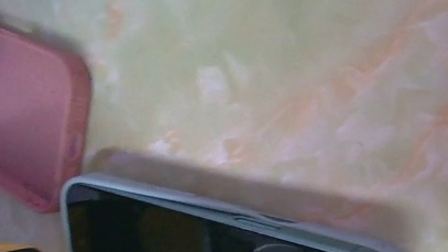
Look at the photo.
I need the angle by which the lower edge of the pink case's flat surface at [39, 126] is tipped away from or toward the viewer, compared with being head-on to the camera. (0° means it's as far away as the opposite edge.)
5 degrees away

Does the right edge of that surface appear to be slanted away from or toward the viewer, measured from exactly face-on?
toward

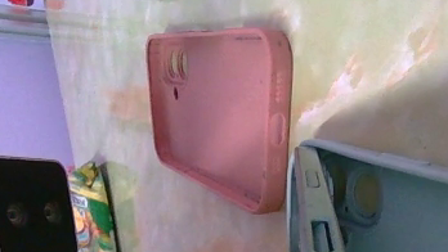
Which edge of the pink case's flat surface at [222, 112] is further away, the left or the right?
left

